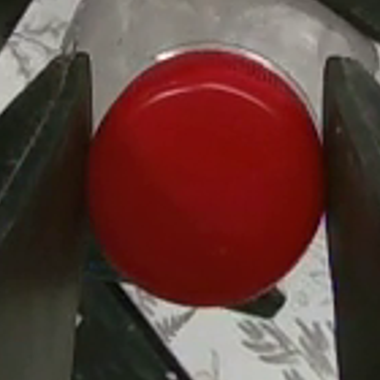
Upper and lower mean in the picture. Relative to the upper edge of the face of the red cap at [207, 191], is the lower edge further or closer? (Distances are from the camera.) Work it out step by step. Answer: Normal (right, down, forward): (0.02, 0.21, -0.98)
Result: Further.
